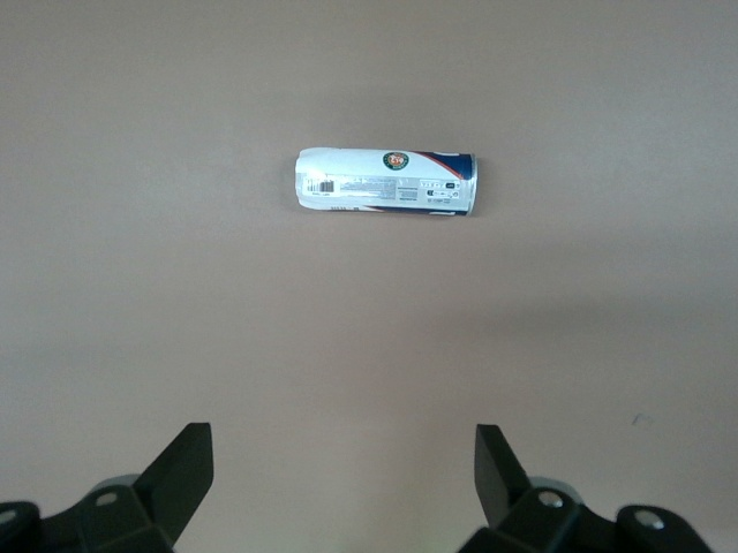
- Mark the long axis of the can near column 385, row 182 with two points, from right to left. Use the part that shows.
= column 476, row 185 and column 295, row 178
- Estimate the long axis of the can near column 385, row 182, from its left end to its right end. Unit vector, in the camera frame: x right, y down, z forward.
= (1.00, 0.05, -0.06)
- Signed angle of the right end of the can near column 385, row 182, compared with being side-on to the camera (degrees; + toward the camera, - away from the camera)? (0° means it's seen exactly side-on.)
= 2
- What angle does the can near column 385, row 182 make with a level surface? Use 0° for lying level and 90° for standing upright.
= 1 degree
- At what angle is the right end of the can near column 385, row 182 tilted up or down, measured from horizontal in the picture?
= down by 2 degrees
